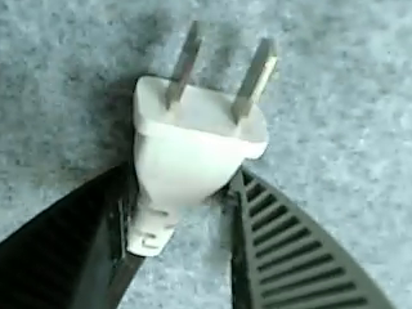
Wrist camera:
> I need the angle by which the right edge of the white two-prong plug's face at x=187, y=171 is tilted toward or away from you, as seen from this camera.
0°
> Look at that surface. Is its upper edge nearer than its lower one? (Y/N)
Y
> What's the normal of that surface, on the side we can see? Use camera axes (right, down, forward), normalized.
[0.03, 0.69, -0.72]
